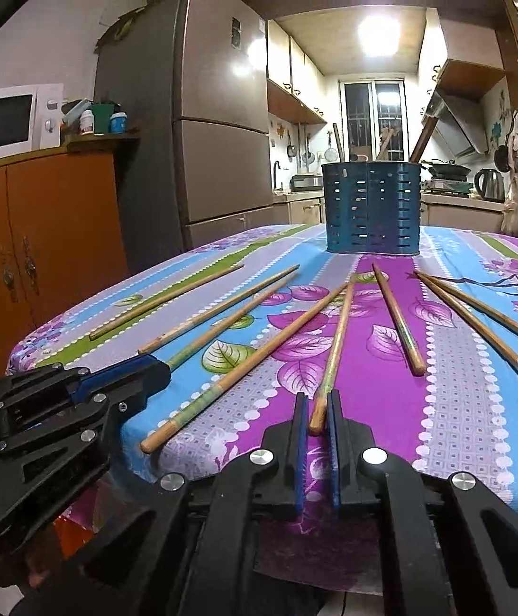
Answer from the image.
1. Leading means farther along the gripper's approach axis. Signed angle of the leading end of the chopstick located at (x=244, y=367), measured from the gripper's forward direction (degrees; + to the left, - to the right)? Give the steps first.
Ends: right (x=348, y=283); left (x=143, y=451)
Axis, left to right (right, down, forward): (0.61, -0.37, 0.70)
Fingers: (0.18, -0.21, 0.96)
Result: -28
